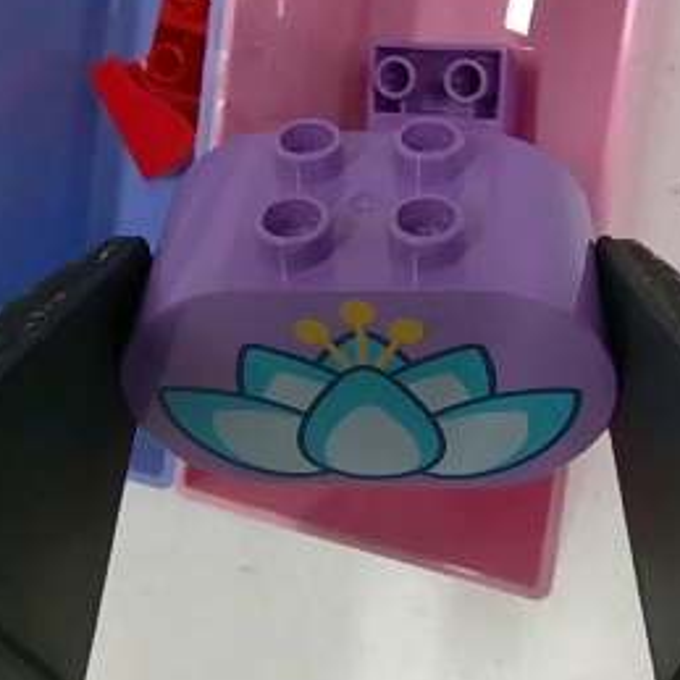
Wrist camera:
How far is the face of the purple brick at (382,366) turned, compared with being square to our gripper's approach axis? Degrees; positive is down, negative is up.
-16
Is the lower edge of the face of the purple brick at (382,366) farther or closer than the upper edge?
Farther
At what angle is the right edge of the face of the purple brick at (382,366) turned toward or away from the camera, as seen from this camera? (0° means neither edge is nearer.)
Toward the camera by 4°
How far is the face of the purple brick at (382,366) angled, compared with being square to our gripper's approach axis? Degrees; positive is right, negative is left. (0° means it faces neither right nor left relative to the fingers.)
-2
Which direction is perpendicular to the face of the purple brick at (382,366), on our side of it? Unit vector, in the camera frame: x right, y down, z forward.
(-0.07, 0.72, -0.69)
